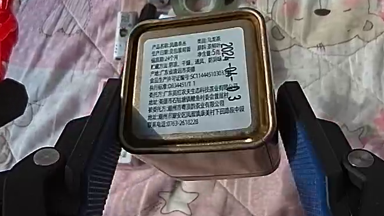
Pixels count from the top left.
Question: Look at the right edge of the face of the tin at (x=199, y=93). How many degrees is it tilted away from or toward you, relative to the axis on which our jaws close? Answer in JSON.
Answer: {"direction": "toward", "degrees": 14}

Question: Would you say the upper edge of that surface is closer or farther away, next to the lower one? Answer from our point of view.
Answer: farther away

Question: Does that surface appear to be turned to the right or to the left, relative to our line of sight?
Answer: left

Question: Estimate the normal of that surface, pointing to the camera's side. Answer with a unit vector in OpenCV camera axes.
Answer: [-0.26, -0.33, -0.91]

